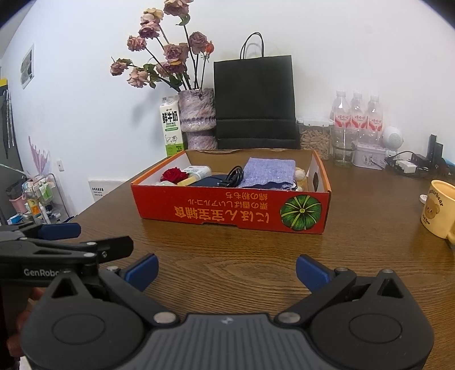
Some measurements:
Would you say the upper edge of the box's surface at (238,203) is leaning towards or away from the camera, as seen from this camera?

towards the camera

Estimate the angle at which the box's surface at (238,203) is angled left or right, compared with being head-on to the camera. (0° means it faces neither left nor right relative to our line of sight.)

15° left

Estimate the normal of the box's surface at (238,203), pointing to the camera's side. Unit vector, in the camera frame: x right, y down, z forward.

[-0.27, 0.44, -0.86]

